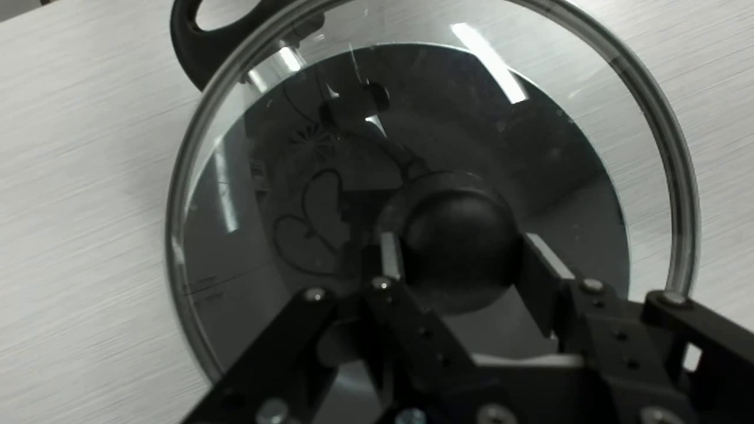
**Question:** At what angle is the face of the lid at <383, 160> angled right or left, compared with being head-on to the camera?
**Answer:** Right by 3 degrees.

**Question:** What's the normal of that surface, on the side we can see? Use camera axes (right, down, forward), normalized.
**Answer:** x=0.04, y=0.04, z=-1.00

